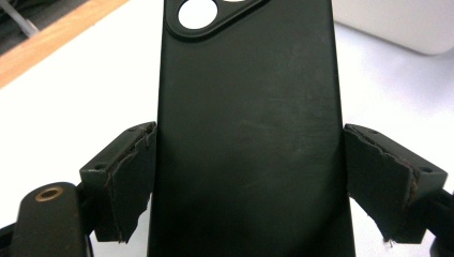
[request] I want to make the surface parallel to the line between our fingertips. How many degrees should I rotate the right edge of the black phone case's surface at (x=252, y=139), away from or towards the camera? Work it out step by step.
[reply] Normal (right, down, forward): (0.00, -0.16, -0.99)
Line between the fingertips: (1.00, 0.00, 0.00)
Result: 0°
